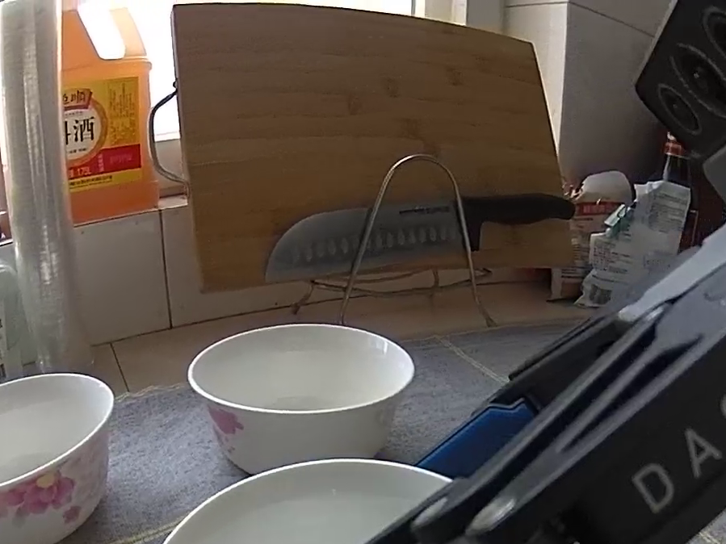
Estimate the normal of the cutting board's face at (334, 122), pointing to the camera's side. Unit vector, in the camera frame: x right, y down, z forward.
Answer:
x=0.43, y=-0.16, z=-0.89
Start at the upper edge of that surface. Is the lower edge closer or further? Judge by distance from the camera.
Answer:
Closer.
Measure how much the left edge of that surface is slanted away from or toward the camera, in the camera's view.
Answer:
25 degrees toward.
